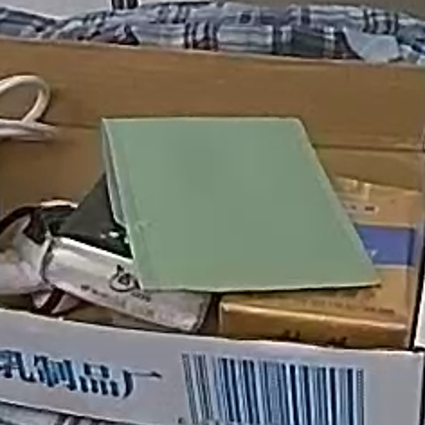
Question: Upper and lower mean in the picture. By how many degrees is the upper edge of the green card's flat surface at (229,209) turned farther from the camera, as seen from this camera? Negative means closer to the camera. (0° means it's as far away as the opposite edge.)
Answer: 55

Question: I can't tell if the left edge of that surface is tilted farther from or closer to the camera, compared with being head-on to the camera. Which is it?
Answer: closer

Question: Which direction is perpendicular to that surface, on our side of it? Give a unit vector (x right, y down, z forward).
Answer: [0.10, -0.81, -0.58]

